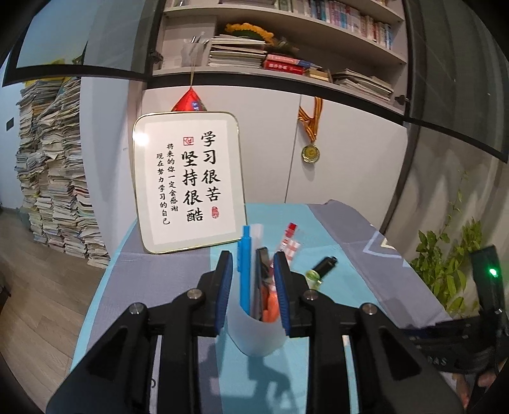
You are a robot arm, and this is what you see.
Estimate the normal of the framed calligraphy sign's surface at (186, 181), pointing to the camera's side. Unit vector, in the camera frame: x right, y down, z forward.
[0.41, 0.04, -0.91]

